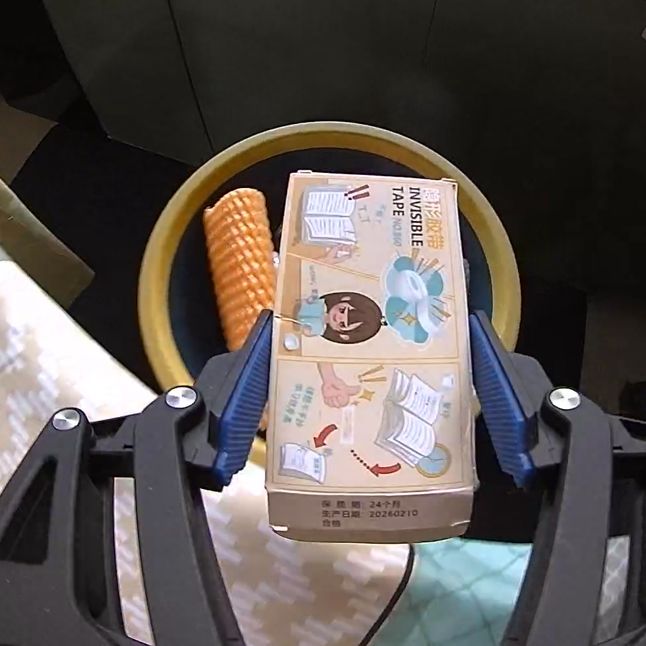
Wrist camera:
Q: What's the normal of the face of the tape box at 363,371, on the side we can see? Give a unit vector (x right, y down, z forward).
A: (-0.05, -0.27, -0.96)
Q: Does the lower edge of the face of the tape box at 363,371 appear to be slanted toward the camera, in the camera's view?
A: yes
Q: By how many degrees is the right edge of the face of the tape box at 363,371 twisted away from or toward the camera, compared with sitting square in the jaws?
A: away by 3 degrees
